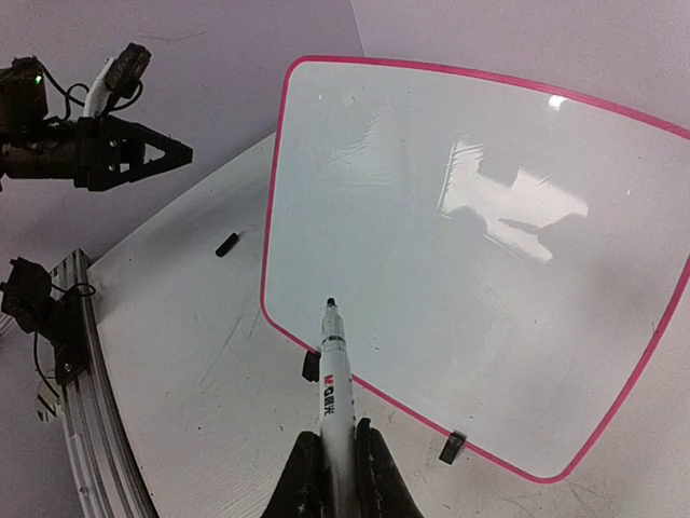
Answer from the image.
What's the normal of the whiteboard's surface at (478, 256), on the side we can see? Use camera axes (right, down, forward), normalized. (-0.61, 0.20, -0.76)
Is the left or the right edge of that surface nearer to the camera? The right edge.
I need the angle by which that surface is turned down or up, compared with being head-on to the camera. 12° down.
